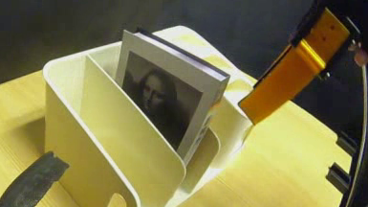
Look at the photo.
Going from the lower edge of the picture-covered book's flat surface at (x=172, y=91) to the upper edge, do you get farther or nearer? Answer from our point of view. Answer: nearer
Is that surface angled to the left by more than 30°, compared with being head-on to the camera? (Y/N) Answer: Y
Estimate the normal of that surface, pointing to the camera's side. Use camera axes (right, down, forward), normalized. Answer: (-0.58, 0.23, -0.78)
